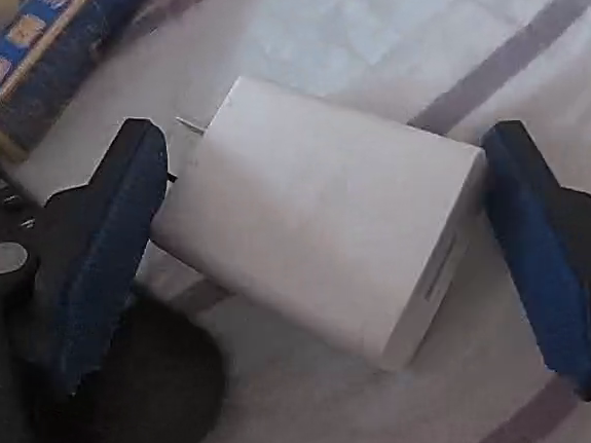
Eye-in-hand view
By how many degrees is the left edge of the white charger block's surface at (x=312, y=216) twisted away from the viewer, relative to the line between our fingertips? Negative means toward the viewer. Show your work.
Normal (right, down, forward): x=-0.31, y=-0.28, z=-0.91
Line between the fingertips: x=1.00, y=0.01, z=-0.03
Result: 16

